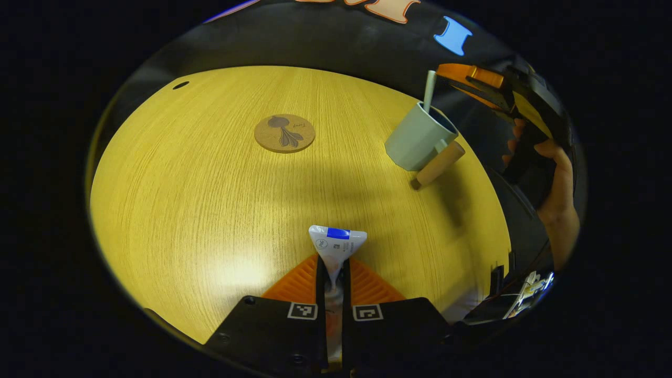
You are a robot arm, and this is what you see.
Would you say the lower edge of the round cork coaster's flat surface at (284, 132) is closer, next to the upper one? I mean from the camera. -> yes
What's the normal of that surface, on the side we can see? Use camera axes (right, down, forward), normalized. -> [0.27, -0.48, -0.83]
